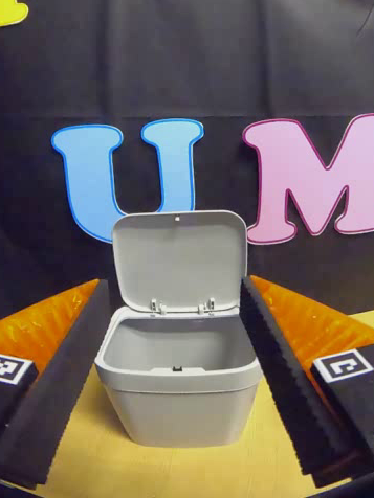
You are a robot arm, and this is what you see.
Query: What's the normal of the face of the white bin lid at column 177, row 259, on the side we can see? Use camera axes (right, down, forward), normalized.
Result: (0.00, 0.44, -0.90)
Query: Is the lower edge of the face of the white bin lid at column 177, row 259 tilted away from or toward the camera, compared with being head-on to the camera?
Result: Away.
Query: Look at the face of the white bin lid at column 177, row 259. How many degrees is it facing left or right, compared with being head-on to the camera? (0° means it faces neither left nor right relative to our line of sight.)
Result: 2° left.
